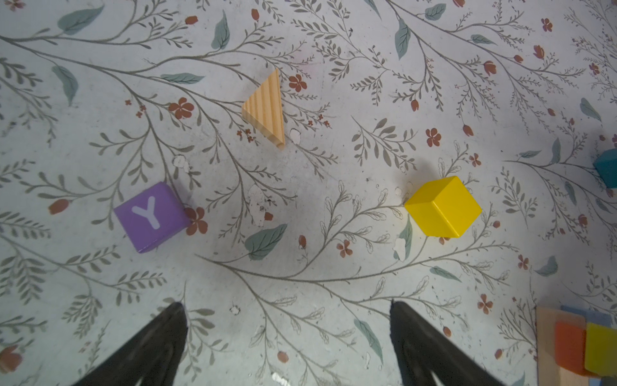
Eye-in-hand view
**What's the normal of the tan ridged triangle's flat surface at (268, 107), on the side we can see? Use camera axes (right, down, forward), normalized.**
[0.26, -0.15, -0.95]

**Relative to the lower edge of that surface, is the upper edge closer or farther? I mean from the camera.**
farther

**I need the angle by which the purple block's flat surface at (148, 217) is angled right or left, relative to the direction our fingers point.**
13 degrees right

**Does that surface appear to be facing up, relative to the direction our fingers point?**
yes

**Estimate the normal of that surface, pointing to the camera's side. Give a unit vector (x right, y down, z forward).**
[0.26, -0.15, -0.95]

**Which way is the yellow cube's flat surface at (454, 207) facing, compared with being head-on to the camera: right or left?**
right

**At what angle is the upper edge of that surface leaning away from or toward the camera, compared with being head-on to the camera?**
7 degrees away

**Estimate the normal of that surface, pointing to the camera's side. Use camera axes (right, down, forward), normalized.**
[0.23, -0.13, -0.96]

